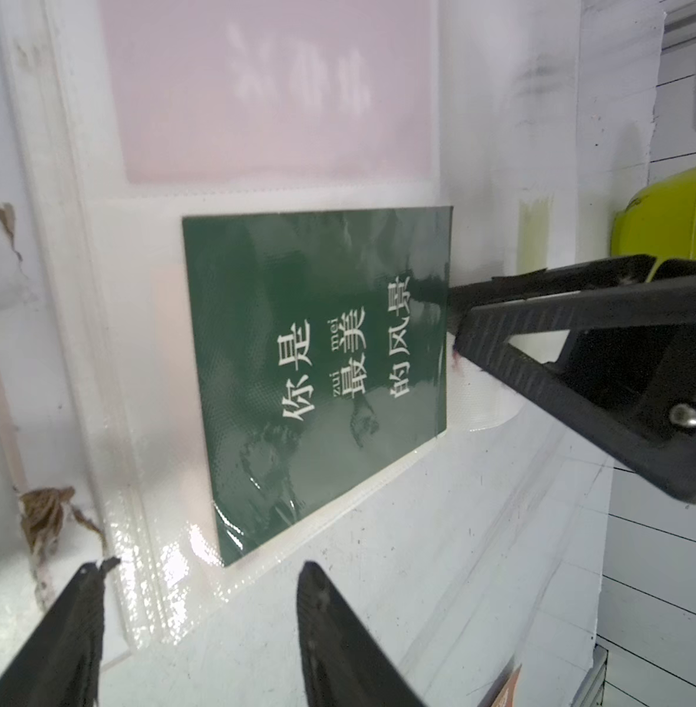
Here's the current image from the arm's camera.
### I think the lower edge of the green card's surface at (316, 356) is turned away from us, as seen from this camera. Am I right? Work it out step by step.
Normal (right, down, forward): [0.77, 0.19, -0.61]
Result: Yes

